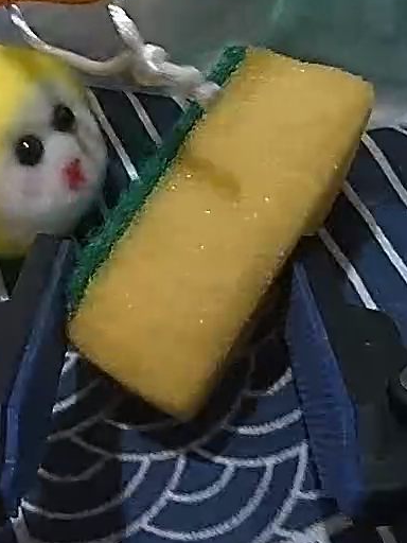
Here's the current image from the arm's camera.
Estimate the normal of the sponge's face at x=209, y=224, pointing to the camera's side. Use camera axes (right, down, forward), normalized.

x=-0.21, y=-0.13, z=-0.97

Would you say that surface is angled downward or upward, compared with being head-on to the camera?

upward

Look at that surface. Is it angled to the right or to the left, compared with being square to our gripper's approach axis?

to the left

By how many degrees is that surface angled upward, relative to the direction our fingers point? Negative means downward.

38

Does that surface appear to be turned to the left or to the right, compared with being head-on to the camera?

to the left

